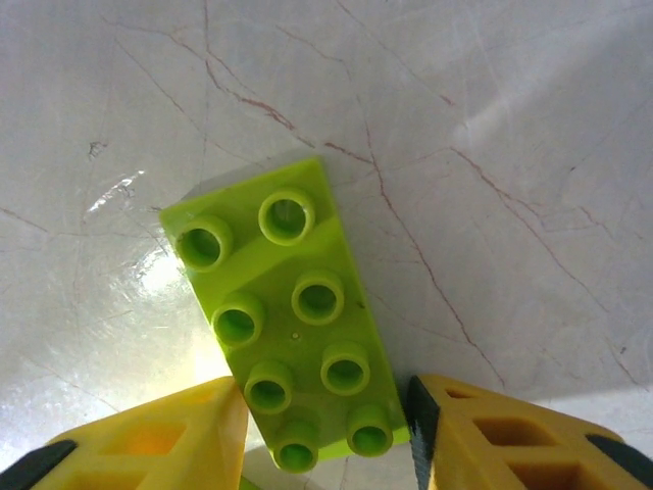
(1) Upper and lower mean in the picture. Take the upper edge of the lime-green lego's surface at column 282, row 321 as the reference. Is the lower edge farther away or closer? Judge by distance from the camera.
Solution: farther away
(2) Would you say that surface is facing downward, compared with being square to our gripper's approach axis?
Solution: no
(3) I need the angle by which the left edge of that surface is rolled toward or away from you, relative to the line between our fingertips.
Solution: 1° toward
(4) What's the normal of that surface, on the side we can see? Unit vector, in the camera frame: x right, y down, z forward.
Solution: (0.02, 0.27, -0.96)
